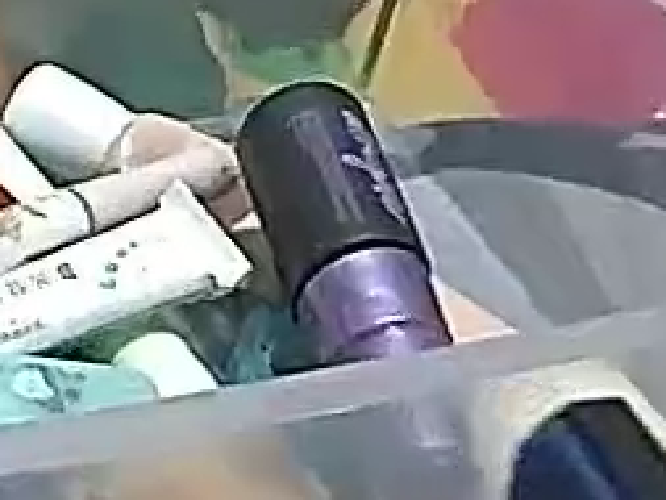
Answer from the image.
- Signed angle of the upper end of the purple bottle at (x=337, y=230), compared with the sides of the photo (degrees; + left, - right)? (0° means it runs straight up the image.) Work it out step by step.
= Ends: upper (x=283, y=89); lower (x=388, y=371)
Result: 20
